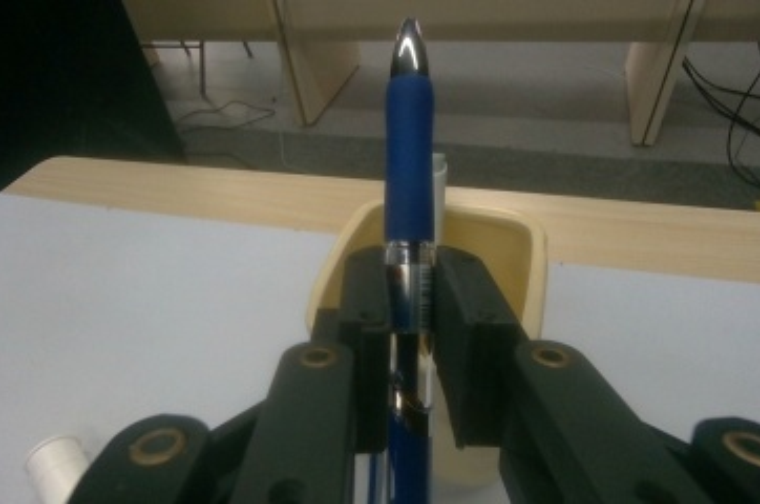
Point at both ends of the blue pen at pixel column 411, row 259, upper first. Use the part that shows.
column 408, row 19 and column 413, row 503
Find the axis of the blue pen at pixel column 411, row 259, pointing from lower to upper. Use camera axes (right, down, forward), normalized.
x=0.00, y=-1.00, z=0.10
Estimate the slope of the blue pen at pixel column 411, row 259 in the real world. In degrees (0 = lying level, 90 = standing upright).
39 degrees.
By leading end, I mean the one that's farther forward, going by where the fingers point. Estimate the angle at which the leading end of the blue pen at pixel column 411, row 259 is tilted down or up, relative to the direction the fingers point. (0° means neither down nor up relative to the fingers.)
67 degrees up.
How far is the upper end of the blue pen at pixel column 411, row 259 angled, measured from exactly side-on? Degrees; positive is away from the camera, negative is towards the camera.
6
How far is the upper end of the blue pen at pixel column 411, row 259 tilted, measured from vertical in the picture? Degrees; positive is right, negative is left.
-1
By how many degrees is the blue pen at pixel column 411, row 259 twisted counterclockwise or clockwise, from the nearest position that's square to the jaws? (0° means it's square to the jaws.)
0 degrees.
